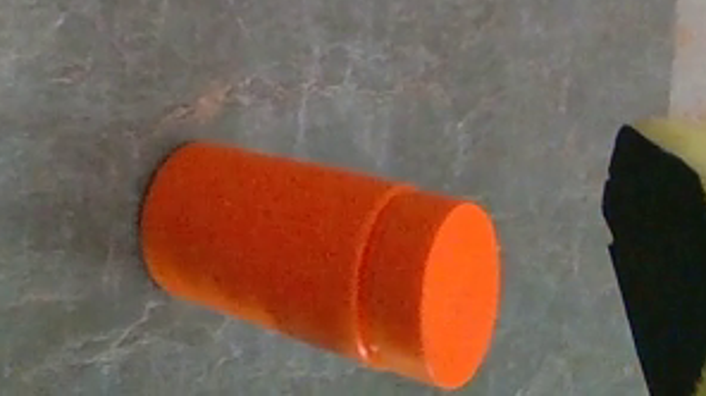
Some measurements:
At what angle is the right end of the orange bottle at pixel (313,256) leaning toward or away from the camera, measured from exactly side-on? 32 degrees toward
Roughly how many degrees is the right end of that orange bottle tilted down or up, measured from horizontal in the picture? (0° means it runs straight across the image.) 19 degrees down
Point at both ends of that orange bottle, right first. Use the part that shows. (495,317) and (146,200)
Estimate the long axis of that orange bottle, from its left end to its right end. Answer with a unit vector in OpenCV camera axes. x=0.85, y=0.20, z=-0.50
